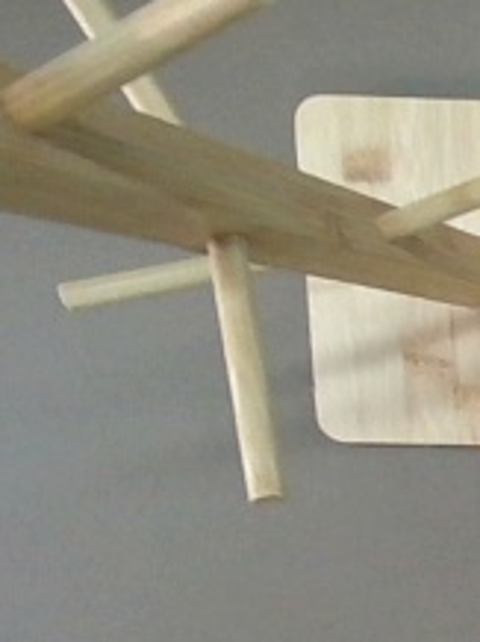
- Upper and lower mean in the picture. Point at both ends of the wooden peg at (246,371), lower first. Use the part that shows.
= (266,499) and (224,236)
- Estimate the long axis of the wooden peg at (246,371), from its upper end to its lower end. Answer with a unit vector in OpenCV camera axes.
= (0.07, 0.89, -0.46)
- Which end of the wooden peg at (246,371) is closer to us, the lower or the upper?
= Lower
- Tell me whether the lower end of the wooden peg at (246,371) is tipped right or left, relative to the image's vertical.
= Right
